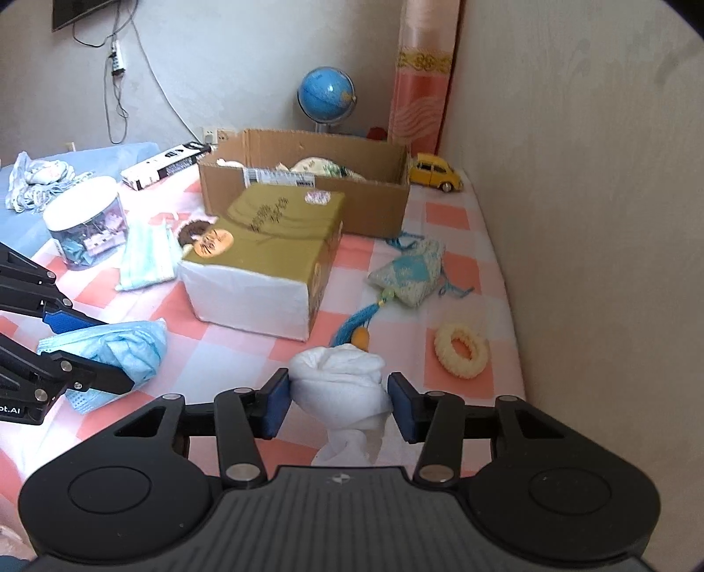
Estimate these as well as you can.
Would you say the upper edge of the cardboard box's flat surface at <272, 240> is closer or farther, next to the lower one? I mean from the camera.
Farther.
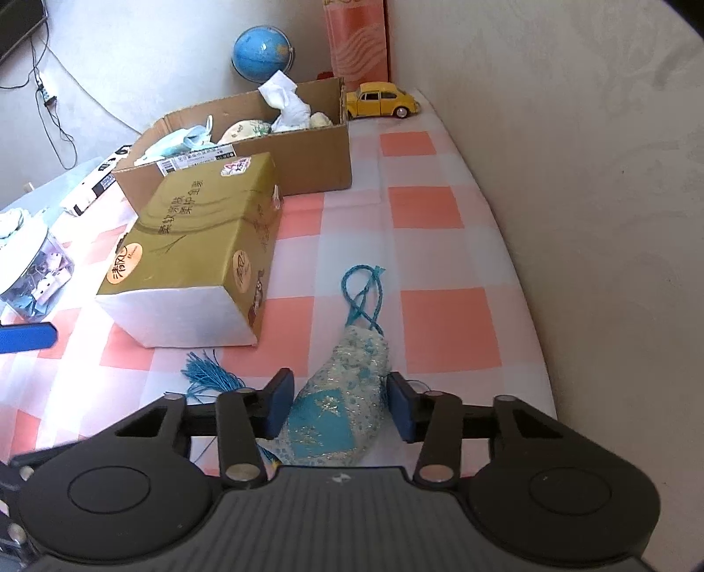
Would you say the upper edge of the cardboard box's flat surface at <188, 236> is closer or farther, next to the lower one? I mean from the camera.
Farther.
